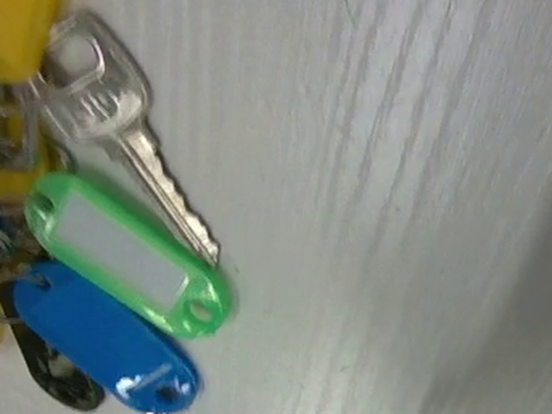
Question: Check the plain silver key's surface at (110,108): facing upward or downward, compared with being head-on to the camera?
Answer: Down.

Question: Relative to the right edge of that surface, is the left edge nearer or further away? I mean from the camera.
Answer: Further away.

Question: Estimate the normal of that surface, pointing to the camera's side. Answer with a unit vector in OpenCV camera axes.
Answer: x=-0.52, y=0.36, z=-0.77

